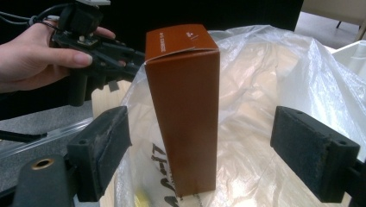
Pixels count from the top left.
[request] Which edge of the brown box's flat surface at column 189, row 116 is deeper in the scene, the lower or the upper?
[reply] Lower.
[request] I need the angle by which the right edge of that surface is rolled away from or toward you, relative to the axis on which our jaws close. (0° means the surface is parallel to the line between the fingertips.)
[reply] 10° away.
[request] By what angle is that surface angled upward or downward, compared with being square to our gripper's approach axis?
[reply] 21° down.
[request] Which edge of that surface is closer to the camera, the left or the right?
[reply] Left.
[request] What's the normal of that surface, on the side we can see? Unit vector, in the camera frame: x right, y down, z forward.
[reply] x=0.17, y=0.61, z=-0.77
